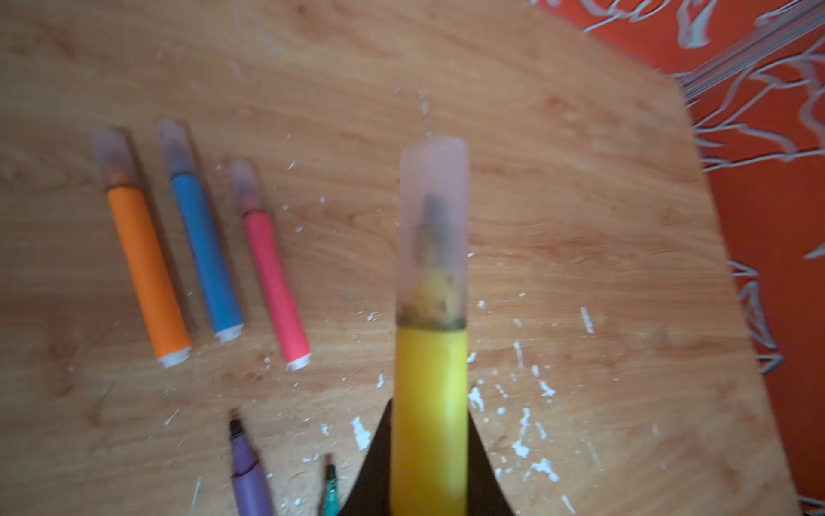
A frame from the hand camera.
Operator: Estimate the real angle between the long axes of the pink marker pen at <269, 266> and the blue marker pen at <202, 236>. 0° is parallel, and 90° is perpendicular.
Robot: 3°
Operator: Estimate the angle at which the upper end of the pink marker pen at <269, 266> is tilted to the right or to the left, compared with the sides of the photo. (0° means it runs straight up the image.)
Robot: 17° to the left
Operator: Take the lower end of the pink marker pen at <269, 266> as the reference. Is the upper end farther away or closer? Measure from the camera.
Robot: farther away
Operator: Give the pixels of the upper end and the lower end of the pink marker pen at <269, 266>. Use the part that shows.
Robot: <236, 159> and <301, 368>
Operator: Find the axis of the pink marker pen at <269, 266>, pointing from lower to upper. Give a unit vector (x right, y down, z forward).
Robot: x=-0.37, y=-0.92, z=0.10
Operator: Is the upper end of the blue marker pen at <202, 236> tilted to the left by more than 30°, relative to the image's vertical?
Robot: no
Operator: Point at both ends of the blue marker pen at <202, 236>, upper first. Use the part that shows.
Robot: <166, 119> and <233, 339>
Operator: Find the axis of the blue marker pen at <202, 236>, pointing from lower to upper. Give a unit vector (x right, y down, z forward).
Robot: x=-0.36, y=-0.93, z=0.06
